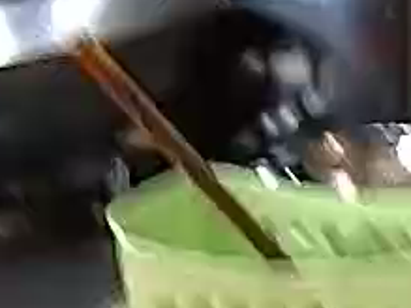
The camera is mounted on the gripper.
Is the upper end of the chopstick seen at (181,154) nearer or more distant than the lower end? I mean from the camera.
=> Nearer
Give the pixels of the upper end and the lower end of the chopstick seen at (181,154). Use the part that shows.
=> (78,41) and (286,267)
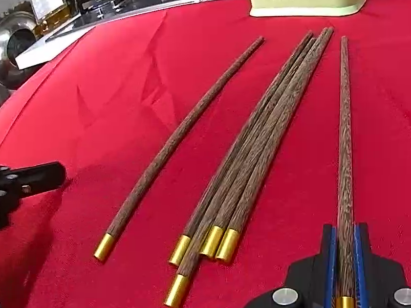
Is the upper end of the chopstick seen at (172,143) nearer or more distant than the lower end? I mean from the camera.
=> More distant
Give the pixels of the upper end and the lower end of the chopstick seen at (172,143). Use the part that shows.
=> (262,37) and (98,260)
